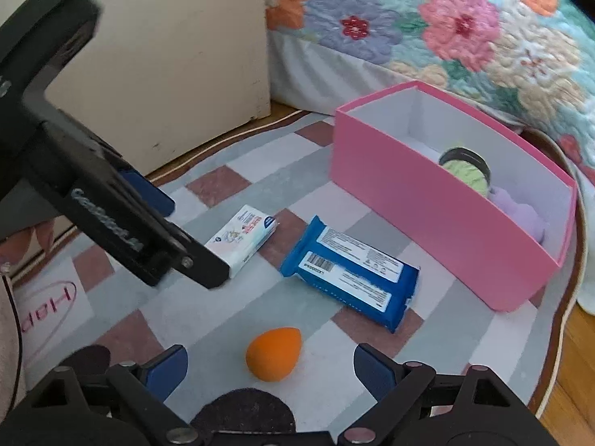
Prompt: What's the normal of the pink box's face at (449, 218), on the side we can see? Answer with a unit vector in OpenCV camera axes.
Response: (-0.73, 0.52, -0.44)

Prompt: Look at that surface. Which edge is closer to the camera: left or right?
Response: Right.

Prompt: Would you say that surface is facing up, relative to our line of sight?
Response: No.

